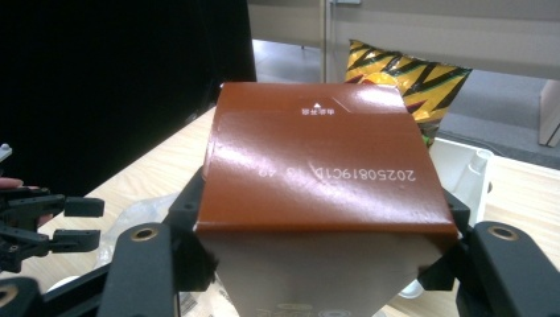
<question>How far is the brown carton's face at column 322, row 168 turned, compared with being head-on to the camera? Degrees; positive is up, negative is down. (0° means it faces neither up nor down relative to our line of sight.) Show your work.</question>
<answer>Normal (right, down, forward): [0.00, -0.63, -0.78]
Result: 37</answer>
